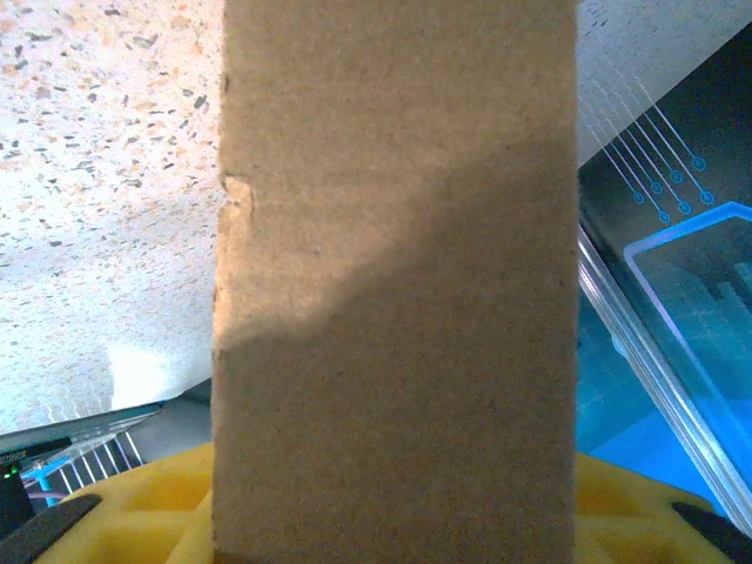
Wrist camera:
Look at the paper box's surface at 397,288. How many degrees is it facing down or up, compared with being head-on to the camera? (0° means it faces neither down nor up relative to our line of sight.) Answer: Down by 1 deg
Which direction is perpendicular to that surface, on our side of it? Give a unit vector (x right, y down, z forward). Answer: (-0.04, 0.00, -1.00)
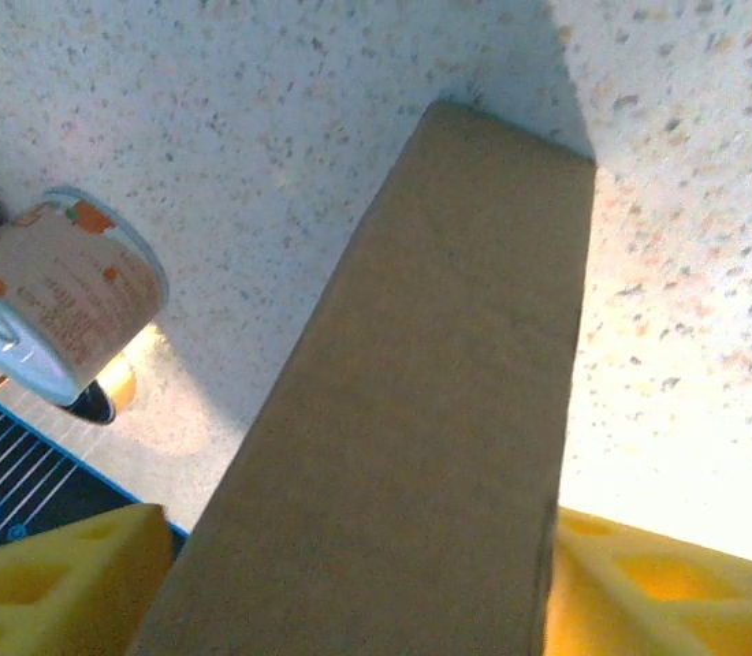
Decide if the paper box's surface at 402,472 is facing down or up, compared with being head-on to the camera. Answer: Up
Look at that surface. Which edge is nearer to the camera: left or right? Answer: The left edge
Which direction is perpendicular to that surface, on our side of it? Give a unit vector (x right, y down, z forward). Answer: (0.26, -0.57, -0.78)
